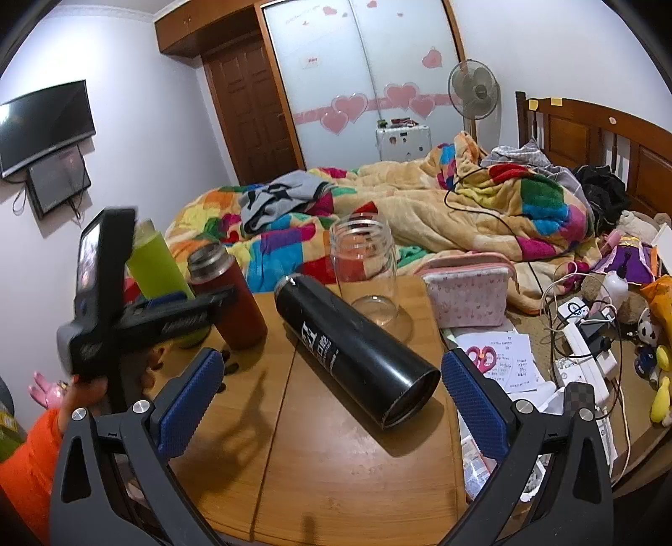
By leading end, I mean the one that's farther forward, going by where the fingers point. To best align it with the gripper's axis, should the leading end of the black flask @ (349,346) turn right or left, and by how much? Turn it right by 32°.
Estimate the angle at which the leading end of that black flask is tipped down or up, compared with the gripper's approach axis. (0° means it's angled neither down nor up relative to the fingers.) Up by 13°.
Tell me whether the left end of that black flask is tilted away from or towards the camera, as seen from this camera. Away.
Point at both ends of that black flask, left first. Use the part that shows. (282,278) and (418,411)
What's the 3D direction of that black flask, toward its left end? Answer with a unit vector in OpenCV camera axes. x=-0.55, y=-0.38, z=0.75
